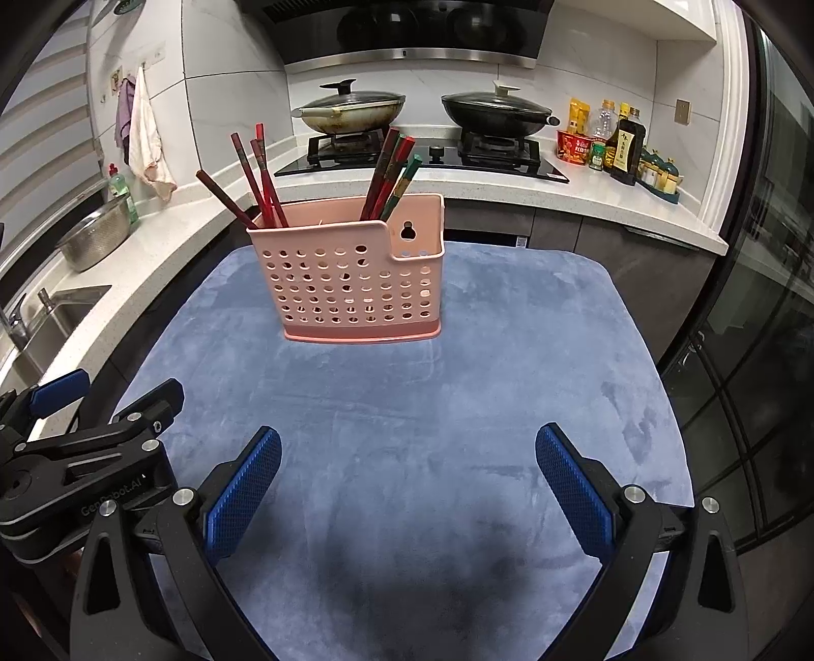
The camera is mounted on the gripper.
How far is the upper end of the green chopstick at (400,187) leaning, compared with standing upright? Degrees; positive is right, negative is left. 27
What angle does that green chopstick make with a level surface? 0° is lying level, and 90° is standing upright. 58°
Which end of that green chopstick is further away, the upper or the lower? lower
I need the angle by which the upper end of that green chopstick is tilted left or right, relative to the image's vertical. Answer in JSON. {"direction": "right", "degrees": 30}
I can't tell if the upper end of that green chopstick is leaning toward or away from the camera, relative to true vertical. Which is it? toward
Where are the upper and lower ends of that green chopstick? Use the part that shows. (419,156) and (382,220)
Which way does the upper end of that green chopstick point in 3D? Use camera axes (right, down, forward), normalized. (0.41, -0.41, -0.81)
